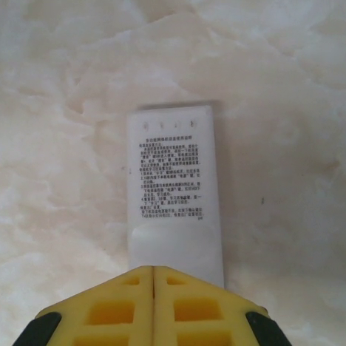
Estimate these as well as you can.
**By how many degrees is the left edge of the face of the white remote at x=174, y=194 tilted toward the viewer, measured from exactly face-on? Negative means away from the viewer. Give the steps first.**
Normal (right, down, forward): [-0.07, -0.20, -0.98]
Result: -4

